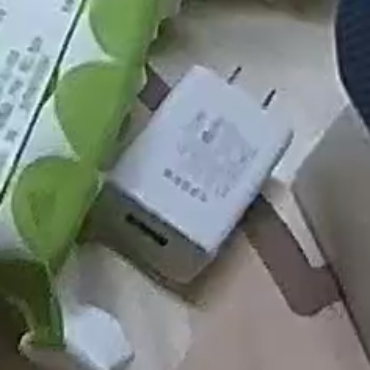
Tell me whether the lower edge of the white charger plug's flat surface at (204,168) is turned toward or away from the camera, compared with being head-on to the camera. Toward the camera
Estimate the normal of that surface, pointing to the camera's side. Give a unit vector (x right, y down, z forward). x=0.34, y=-0.41, z=-0.85
